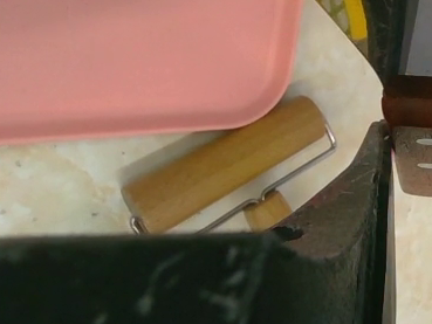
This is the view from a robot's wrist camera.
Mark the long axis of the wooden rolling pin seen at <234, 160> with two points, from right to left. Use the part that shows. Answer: <320, 112> and <134, 216>
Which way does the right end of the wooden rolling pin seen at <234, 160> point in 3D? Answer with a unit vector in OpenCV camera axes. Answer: (0.85, -0.48, 0.21)
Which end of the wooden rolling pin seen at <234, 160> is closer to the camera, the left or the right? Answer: Left
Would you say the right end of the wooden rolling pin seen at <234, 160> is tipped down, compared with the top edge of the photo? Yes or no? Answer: No
